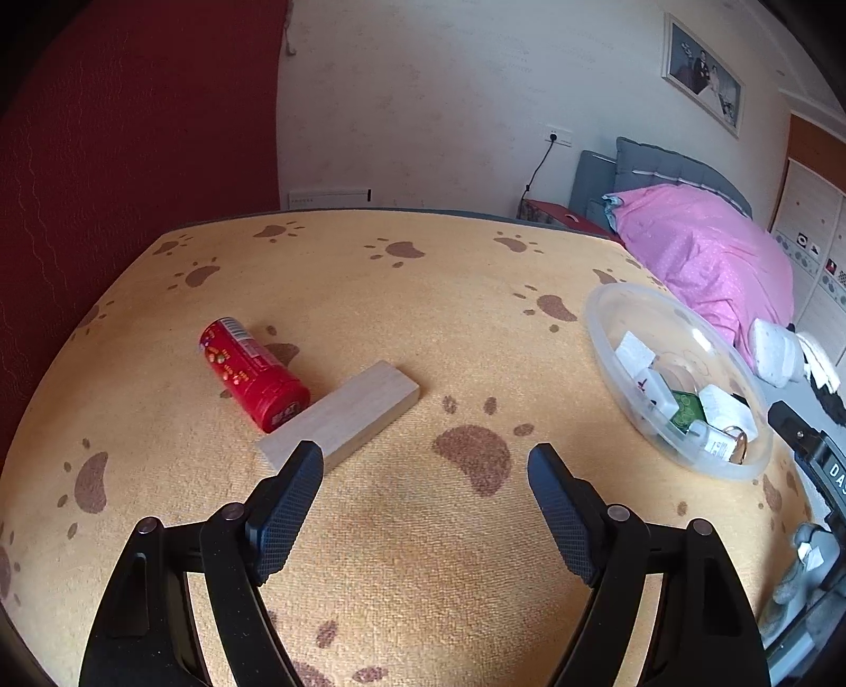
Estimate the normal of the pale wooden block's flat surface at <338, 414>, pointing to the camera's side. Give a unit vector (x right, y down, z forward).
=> (0.13, -0.73, -0.67)
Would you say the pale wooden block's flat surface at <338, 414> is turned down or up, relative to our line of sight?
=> up
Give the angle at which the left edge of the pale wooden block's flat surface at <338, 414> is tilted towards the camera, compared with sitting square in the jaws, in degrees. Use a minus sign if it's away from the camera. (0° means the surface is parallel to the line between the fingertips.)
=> 7
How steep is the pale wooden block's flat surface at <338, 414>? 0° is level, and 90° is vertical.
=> 2°
